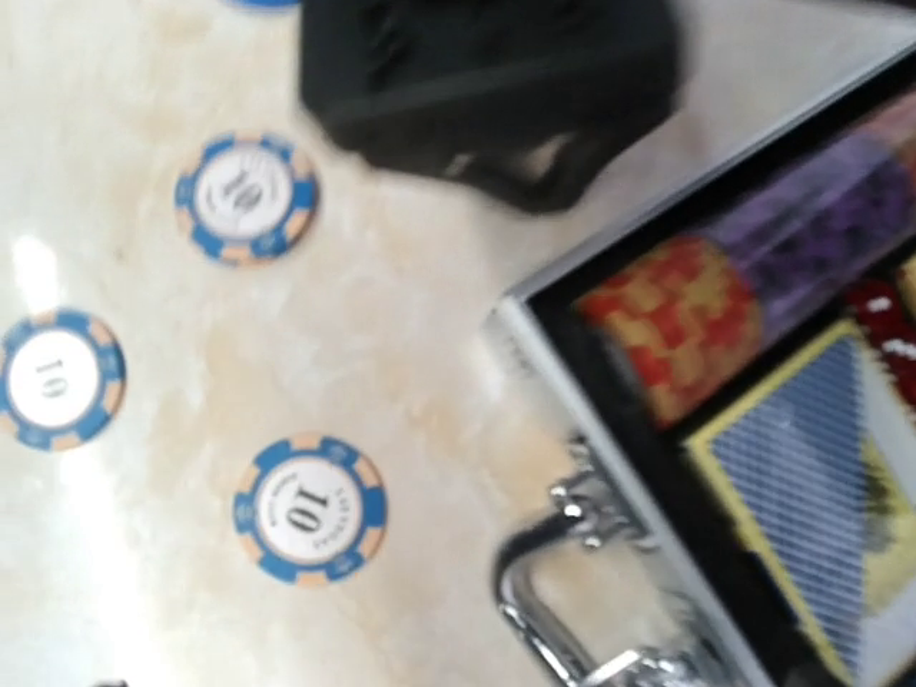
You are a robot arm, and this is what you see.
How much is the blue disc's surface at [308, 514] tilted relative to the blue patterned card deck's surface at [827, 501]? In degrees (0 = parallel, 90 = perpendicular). 1 deg
